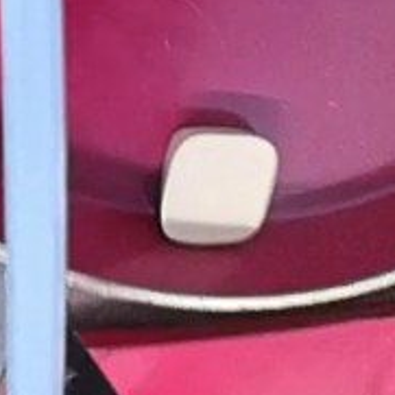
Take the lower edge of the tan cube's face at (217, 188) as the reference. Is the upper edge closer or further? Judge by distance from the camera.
Closer.
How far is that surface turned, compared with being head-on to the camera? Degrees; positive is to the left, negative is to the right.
-21
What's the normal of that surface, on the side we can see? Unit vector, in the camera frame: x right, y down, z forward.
[0.31, 0.39, -0.87]
